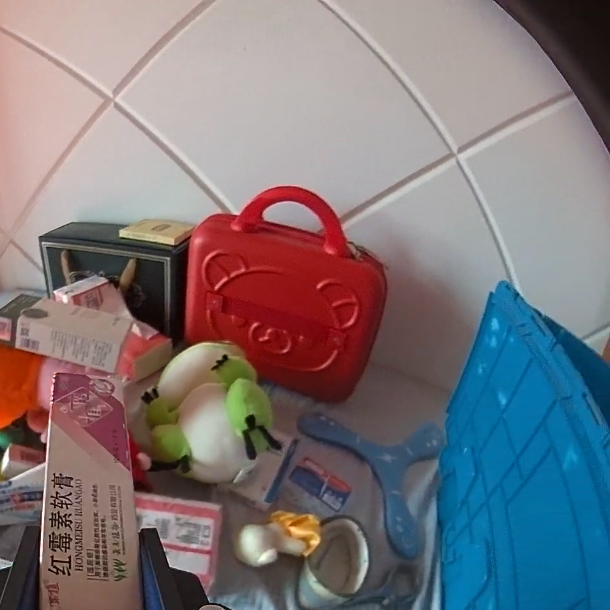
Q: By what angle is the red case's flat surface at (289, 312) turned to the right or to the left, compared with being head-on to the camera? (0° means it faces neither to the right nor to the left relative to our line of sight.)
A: 10° to the left
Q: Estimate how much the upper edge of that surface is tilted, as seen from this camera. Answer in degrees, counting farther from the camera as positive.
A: -20
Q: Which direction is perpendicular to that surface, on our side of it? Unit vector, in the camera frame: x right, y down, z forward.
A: (-0.12, 0.33, -0.94)
